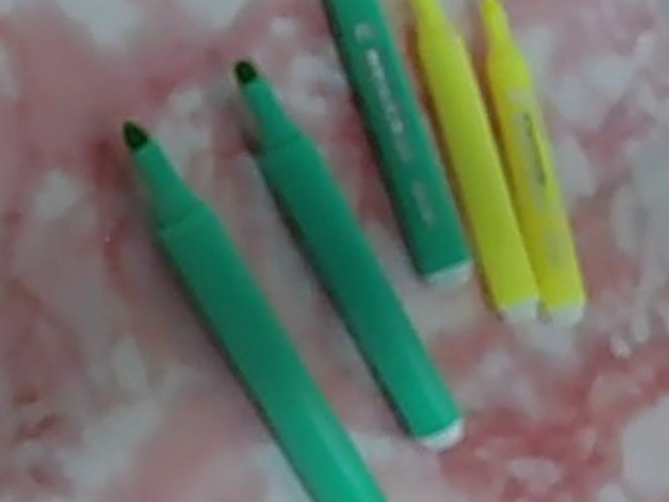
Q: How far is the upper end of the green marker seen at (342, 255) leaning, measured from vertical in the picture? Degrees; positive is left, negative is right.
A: 28
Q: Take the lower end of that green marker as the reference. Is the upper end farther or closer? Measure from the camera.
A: Closer.
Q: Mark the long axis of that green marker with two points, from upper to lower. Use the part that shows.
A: (239, 64) and (447, 447)
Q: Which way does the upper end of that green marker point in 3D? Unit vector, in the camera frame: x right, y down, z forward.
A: x=-0.47, y=-0.86, z=-0.21
